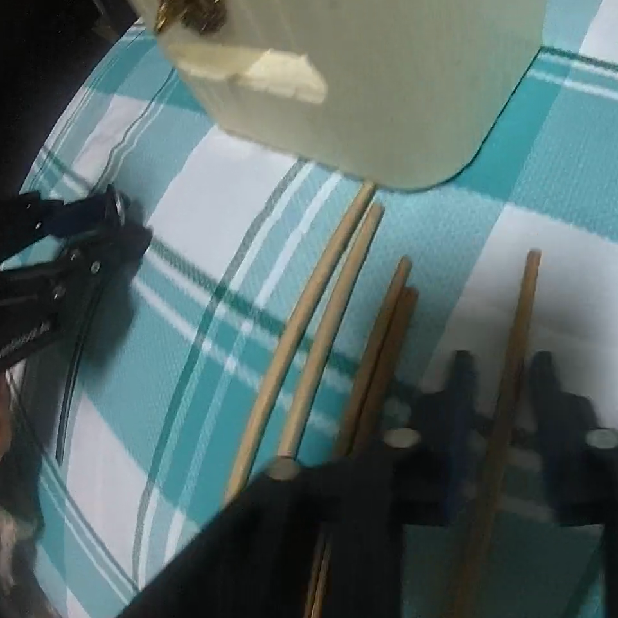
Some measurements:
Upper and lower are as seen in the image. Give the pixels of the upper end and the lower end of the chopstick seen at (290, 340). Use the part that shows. (372, 182) and (230, 504)
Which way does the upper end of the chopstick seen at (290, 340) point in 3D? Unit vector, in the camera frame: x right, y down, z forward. x=0.45, y=-0.89, z=0.00
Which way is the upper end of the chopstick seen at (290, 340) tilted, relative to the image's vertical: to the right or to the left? right
